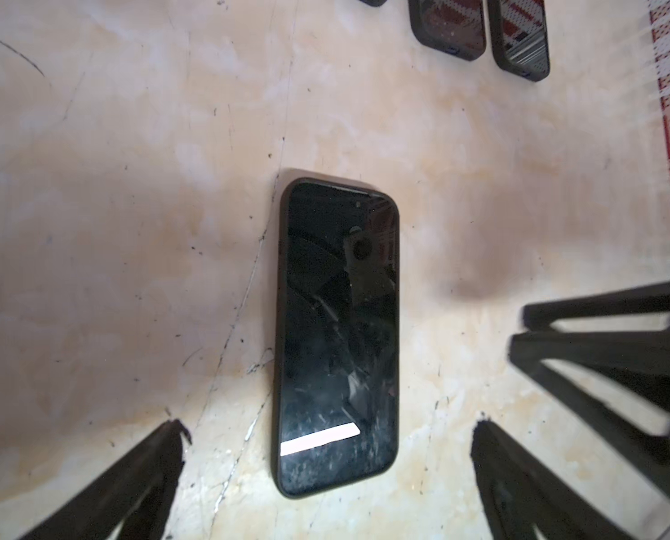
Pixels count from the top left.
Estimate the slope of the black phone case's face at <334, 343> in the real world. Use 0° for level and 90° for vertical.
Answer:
1°
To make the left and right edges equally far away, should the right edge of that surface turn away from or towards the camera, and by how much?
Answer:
turn it 28° towards the camera
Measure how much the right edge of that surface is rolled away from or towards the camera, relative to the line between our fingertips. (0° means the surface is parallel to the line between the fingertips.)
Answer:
26° away
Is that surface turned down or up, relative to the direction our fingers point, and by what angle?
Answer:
31° up
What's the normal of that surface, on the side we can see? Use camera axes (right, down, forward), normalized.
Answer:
[0.48, -0.06, -0.88]
